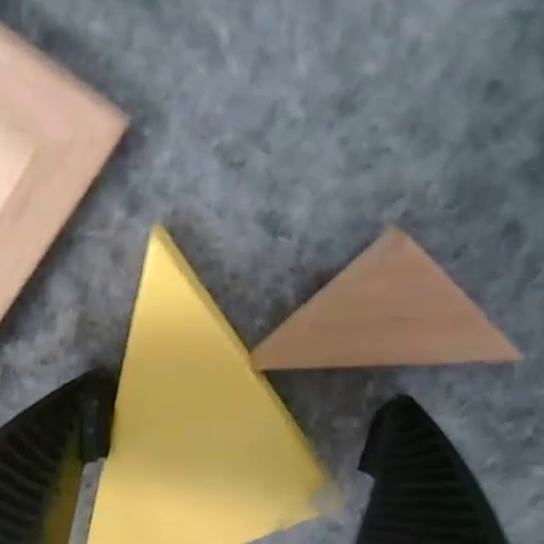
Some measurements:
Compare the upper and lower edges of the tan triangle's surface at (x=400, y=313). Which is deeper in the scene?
lower

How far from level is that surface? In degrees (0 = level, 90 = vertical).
5 degrees

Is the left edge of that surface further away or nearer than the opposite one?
nearer

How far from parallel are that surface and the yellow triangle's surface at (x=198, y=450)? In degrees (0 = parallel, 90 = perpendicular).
8 degrees

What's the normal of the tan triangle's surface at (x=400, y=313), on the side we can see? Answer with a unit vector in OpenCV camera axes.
x=0.18, y=0.29, z=-0.94

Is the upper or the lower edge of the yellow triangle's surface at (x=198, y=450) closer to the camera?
upper

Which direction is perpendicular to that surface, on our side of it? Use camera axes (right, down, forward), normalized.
x=0.07, y=0.37, z=-0.93

